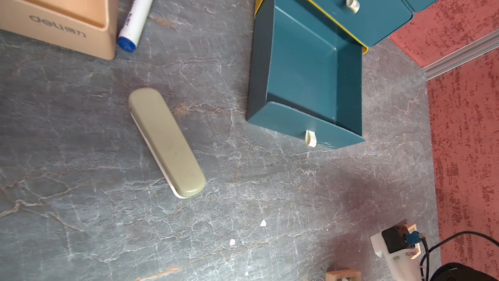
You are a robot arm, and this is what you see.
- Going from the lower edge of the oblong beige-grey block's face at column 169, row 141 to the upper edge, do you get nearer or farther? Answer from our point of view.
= Farther
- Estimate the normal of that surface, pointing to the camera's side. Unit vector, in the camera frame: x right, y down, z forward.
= x=0.40, y=-0.31, z=-0.86
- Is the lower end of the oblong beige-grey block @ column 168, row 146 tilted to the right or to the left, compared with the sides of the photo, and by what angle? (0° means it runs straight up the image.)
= To the right by 28 degrees
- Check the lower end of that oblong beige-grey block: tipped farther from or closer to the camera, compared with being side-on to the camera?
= Closer to the camera
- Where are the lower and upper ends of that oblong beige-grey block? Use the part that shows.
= column 194, row 195 and column 137, row 89
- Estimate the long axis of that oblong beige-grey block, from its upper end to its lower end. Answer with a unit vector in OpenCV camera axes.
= x=0.45, y=0.89, z=-0.10
